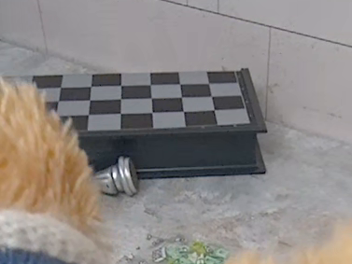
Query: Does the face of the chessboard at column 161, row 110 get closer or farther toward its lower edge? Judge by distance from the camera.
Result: Closer
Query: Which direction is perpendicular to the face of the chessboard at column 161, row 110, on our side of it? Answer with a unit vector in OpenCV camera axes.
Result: x=-0.05, y=-0.89, z=-0.45
